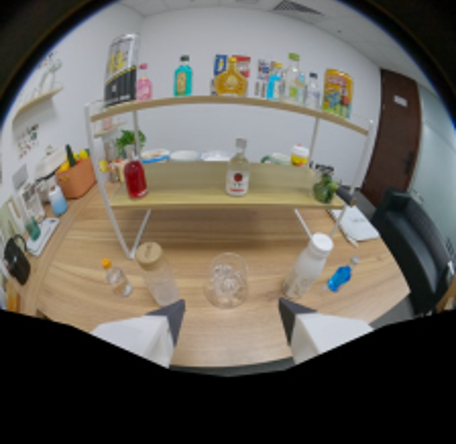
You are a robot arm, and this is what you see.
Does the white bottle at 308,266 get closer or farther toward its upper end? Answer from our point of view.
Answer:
closer
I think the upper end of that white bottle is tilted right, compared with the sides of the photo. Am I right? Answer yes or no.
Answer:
yes
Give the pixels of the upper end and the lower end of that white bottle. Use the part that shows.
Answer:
326,235 and 287,296
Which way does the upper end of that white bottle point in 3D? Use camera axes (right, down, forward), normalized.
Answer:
[0.12, -0.80, -0.59]
